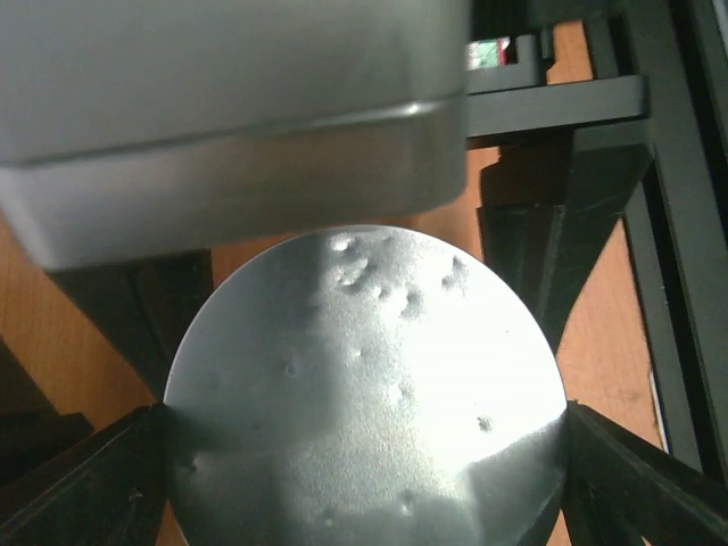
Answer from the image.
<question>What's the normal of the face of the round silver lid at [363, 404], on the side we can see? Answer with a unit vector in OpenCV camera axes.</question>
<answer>x=-0.05, y=-0.20, z=-0.98</answer>
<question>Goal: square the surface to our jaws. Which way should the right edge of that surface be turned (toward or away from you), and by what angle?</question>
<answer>Turn it 3 deg away from me</answer>
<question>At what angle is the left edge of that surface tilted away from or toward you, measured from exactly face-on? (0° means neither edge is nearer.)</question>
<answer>3 deg away</answer>
